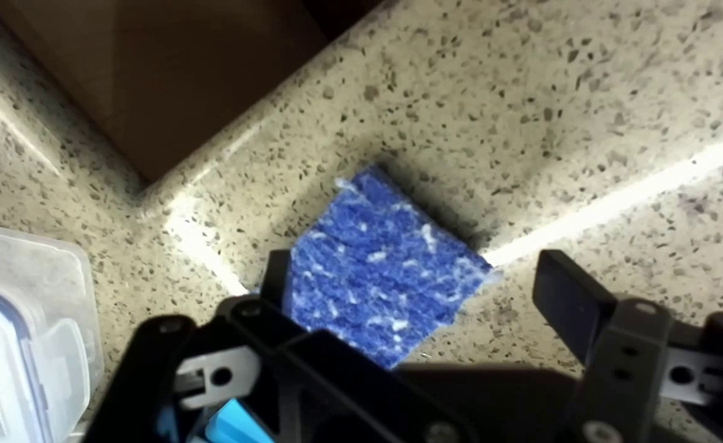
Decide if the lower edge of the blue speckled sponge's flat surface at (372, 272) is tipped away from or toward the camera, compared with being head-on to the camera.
Away.
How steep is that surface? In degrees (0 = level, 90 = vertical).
5 degrees.
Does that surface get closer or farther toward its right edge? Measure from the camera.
Closer.
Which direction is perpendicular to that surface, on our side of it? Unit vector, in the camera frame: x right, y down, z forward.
(-0.16, 0.37, -0.92)
